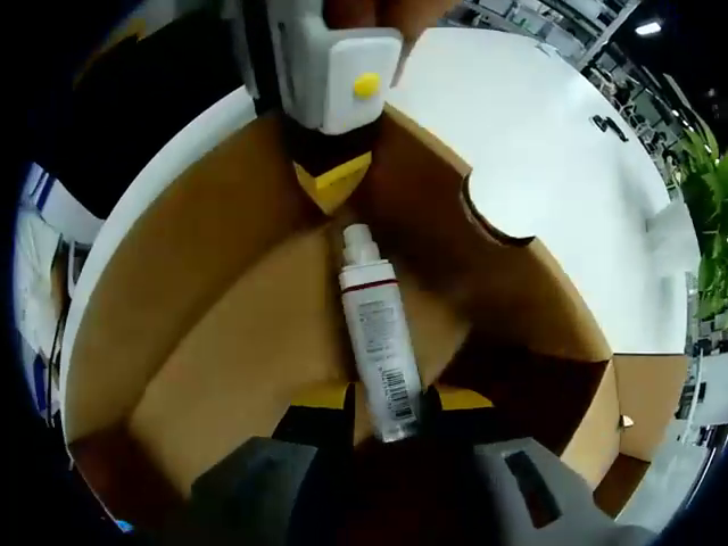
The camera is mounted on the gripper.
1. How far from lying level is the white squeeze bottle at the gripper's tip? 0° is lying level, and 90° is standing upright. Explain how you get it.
Ends: upper <355, 224>; lower <404, 438>
Axis, lower to upper (right, down, forward): [-0.20, -0.93, 0.31]
Up: [0.07, -0.24, -0.97]
Result: 5 deg.
